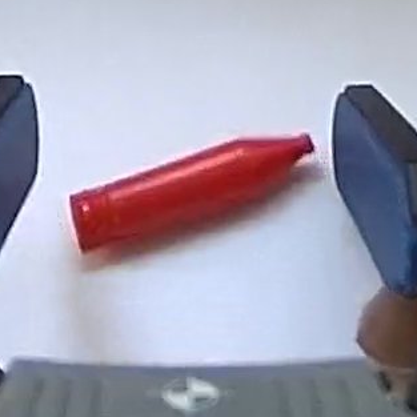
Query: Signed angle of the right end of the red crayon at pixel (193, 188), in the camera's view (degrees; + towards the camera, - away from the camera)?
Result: 1
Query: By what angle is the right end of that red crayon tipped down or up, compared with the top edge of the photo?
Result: 19° up
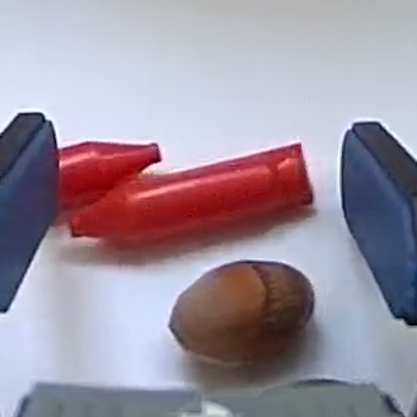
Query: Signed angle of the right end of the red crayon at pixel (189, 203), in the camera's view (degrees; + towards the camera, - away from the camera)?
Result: 1
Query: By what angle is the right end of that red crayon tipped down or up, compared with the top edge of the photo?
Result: 13° up
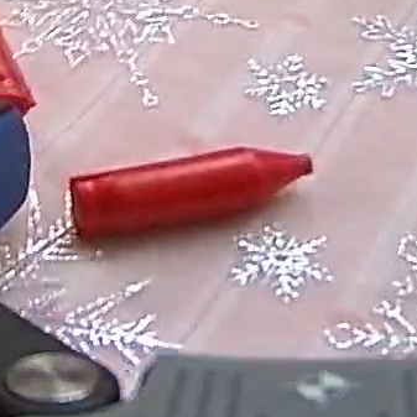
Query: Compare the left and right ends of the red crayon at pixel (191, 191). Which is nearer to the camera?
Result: left
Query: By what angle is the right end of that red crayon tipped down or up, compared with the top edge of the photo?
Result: 11° up
